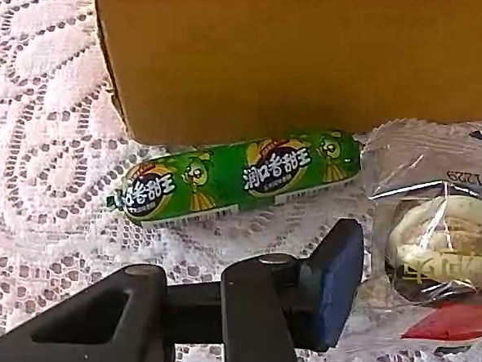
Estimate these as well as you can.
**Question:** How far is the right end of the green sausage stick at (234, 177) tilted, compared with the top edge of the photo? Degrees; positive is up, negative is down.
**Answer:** 11

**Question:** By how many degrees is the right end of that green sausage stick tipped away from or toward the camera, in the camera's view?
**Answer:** away from the camera by 5°

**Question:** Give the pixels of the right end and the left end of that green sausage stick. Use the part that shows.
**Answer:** (362, 151) and (106, 200)

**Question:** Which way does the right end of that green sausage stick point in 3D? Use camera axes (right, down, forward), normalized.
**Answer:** x=0.98, y=-0.20, z=0.09

